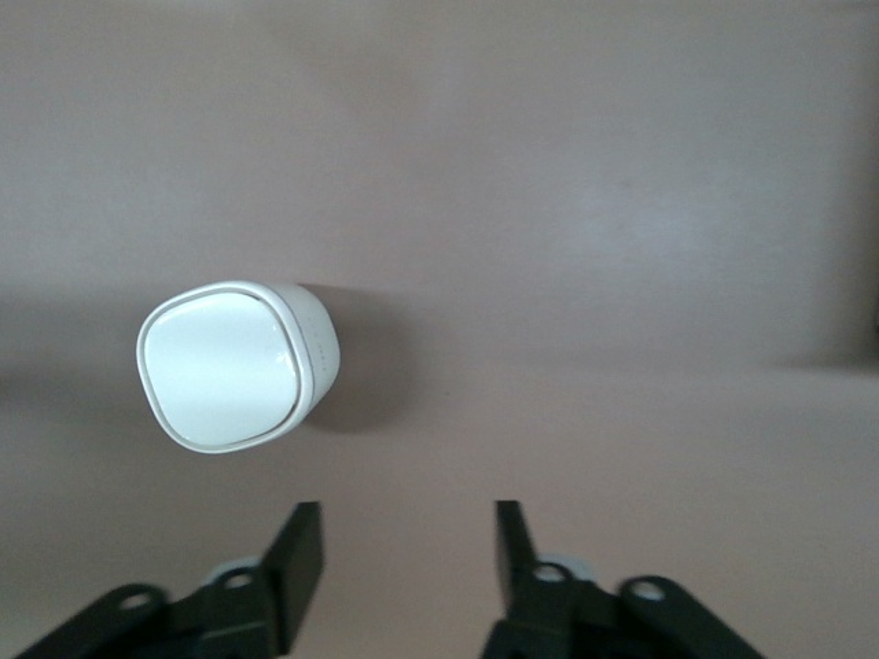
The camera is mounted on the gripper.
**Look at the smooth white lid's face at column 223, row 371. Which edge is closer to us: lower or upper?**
Upper.

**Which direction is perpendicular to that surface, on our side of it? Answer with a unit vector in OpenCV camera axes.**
x=-0.05, y=0.13, z=-0.99

